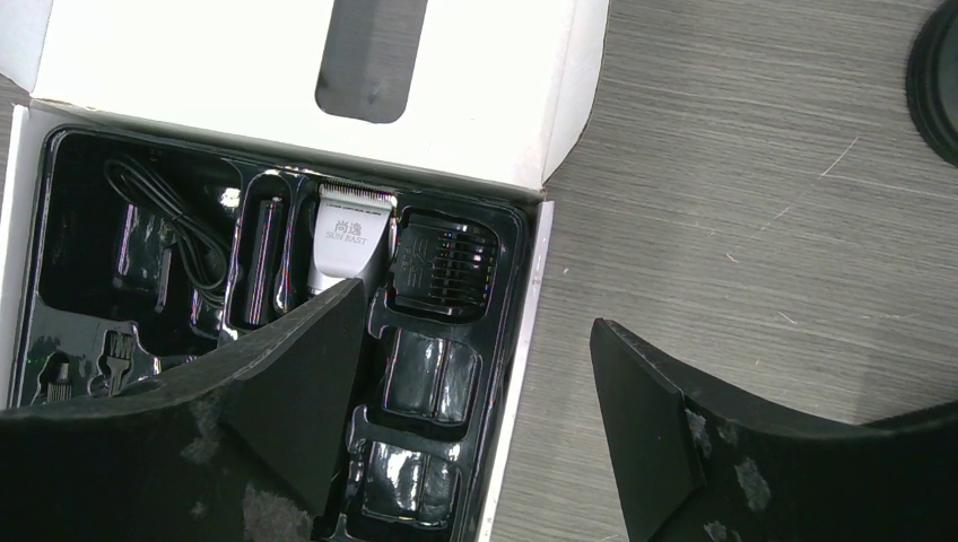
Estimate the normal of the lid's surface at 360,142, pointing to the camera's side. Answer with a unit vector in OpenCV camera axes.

x=-0.06, y=0.01, z=-1.00

